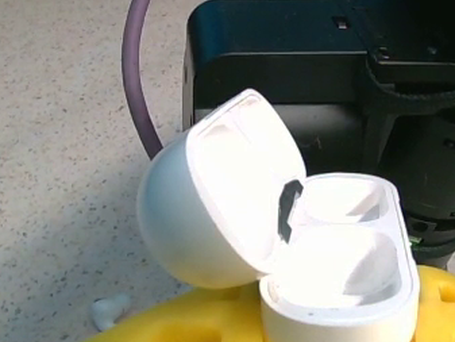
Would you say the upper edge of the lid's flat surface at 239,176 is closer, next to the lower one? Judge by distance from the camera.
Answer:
no
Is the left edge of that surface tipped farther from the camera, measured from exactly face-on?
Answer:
no
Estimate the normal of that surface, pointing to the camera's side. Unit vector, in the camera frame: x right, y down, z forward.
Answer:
[0.82, -0.46, -0.34]
